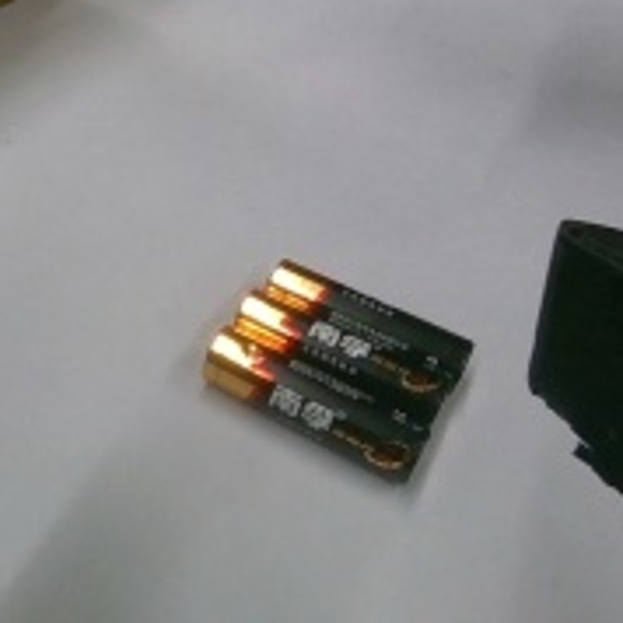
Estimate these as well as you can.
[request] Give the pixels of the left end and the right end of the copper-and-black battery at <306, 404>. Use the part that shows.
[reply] <207, 352> and <415, 462>
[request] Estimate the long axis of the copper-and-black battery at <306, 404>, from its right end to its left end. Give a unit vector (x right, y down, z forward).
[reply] [-0.89, -0.42, 0.15]
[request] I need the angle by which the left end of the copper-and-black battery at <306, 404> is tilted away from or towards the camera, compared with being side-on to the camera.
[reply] 6° away from the camera
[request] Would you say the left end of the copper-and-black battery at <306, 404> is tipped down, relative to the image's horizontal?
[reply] no
